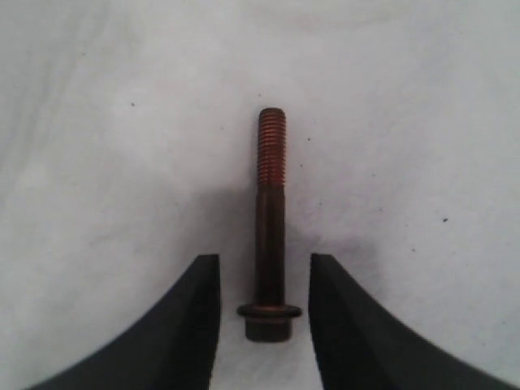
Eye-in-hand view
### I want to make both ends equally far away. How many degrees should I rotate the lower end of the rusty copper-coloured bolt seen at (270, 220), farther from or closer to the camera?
Turn it 3 degrees farther from the camera.

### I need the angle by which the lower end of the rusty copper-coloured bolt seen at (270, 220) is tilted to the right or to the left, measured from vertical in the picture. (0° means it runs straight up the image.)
1 degree left.

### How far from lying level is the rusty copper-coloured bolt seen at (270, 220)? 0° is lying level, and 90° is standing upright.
5 degrees.

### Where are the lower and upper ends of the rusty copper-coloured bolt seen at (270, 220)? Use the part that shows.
(269, 341) and (271, 108)

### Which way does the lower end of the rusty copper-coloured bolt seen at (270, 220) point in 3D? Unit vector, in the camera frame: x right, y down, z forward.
x=-0.02, y=0.99, z=-0.12

